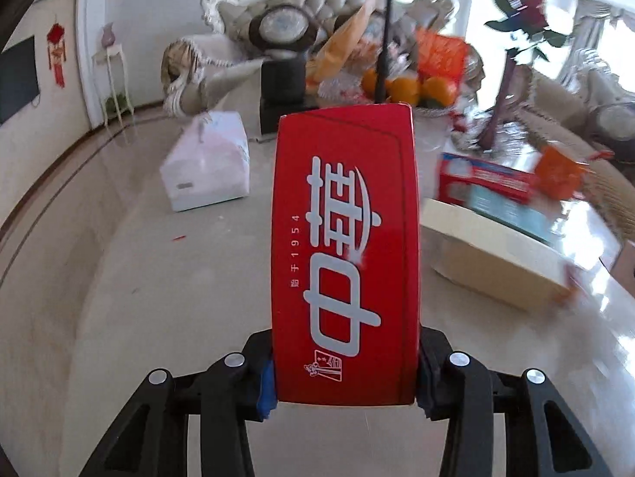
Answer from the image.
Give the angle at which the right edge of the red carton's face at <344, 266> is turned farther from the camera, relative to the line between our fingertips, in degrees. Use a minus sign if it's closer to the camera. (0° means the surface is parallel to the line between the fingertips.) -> -6
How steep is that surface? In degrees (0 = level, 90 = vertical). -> 41 deg
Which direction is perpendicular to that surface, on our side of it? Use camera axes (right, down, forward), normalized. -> [-0.19, -0.08, -0.98]
